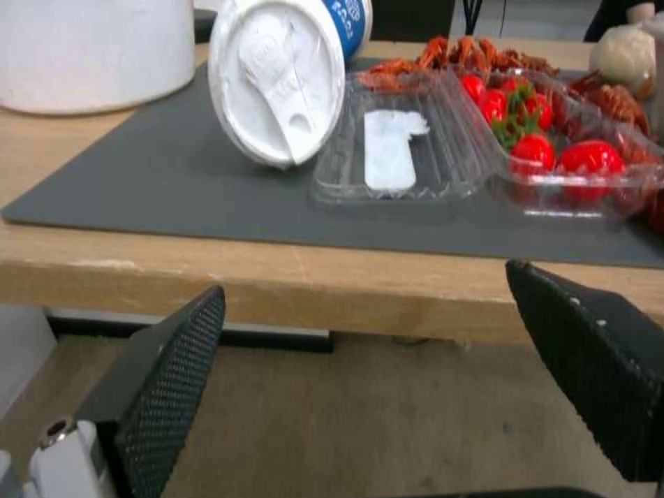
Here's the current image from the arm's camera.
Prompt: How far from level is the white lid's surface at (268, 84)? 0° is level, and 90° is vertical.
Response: 80 deg

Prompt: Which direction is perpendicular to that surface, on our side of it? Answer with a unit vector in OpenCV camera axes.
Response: [0.15, 0.42, -0.90]

